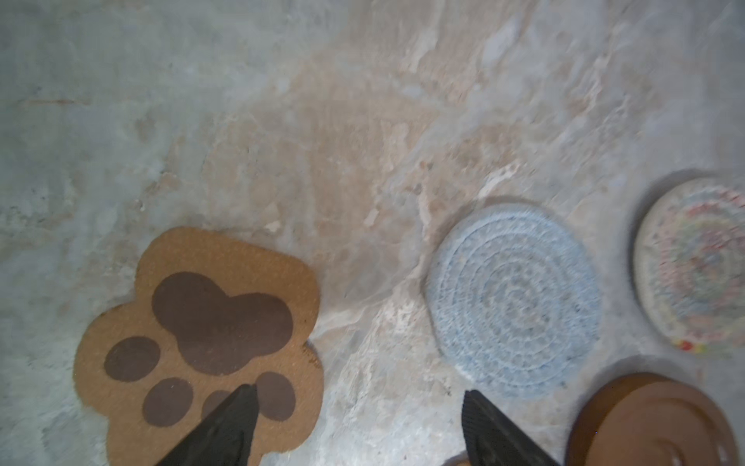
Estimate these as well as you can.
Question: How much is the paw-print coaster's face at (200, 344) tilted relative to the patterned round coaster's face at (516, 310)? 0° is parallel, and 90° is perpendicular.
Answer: 3°

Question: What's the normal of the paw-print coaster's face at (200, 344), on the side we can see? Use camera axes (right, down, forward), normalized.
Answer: [0.17, -0.06, -0.98]

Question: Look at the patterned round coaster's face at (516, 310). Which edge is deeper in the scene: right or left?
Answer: right

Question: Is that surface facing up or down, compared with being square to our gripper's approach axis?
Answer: up

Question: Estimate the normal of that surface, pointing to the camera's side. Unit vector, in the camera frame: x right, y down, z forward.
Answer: [0.13, -0.10, -0.99]

